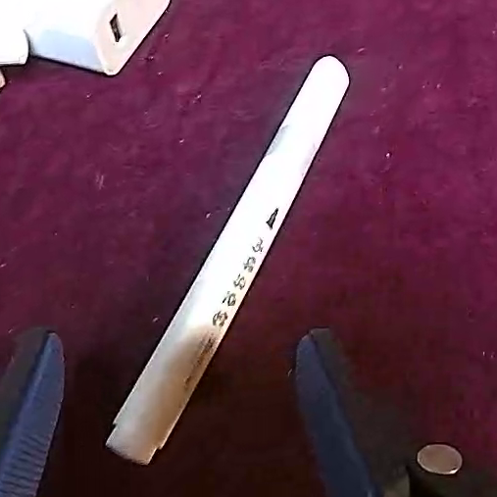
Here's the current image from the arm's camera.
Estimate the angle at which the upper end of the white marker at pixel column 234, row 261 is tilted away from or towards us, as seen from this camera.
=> 23° away from us
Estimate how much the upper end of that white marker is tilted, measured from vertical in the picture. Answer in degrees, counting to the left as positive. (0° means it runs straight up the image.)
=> -28
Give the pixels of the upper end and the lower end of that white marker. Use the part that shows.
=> column 338, row 59 and column 123, row 458
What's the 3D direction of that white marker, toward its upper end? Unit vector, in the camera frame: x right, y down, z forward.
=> [0.43, -0.82, 0.37]
